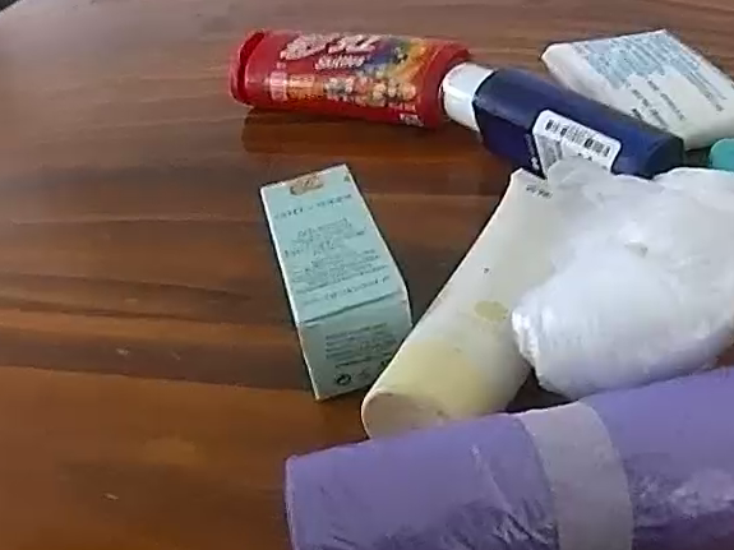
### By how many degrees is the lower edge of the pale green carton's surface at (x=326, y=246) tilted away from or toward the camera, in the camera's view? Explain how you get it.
Normal (right, down, forward): [-0.19, -0.78, -0.59]
Result: 56° toward the camera

